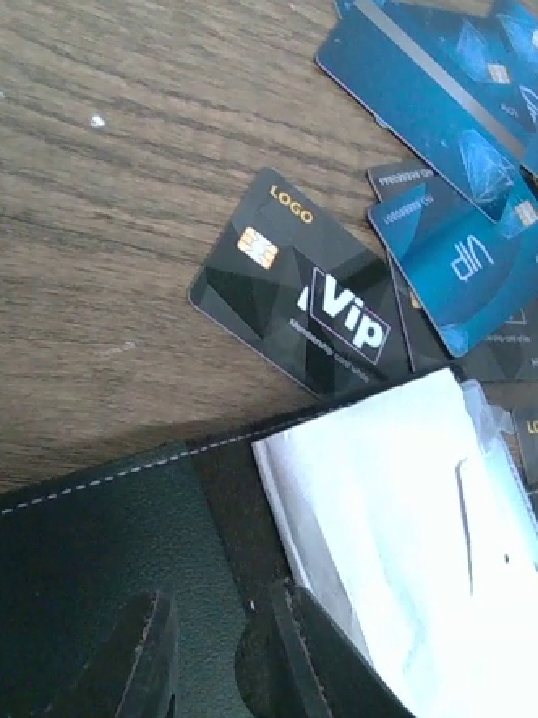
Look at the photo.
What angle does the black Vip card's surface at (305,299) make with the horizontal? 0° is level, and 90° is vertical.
1°

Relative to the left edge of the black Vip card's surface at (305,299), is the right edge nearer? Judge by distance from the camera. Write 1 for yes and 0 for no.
0

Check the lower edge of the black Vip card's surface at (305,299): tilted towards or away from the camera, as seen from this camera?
towards

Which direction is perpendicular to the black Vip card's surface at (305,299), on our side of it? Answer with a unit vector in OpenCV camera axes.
(0.51, -0.30, -0.81)

